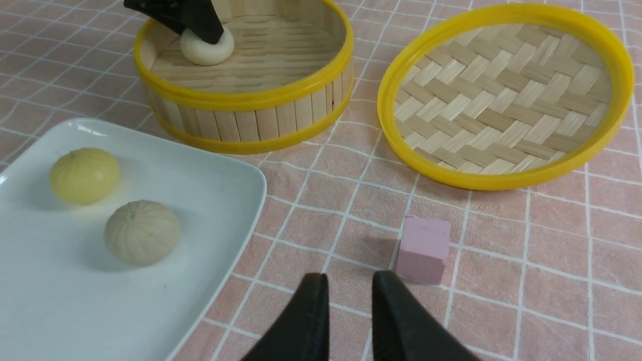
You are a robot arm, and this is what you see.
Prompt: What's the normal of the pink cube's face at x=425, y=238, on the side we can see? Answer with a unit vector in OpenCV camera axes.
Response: x=-0.04, y=-0.67, z=-0.74

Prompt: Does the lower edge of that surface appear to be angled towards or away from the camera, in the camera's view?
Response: Towards.

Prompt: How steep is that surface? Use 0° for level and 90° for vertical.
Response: 0 degrees.

